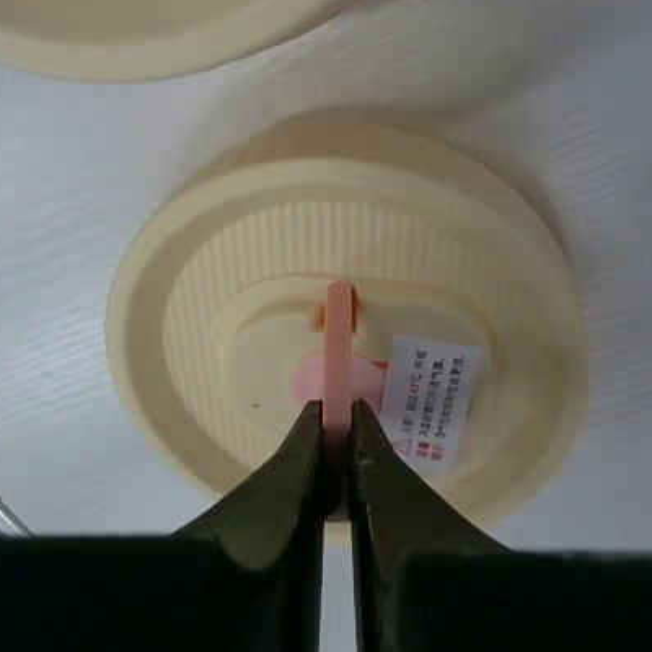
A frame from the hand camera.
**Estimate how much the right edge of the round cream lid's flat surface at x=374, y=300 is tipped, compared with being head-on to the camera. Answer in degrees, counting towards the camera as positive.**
3

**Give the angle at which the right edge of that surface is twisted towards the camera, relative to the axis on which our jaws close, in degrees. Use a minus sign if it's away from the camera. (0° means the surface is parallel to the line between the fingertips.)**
4

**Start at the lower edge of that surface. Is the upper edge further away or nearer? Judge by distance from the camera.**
nearer

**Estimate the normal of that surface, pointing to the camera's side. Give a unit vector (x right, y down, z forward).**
[-0.10, 0.54, -0.83]

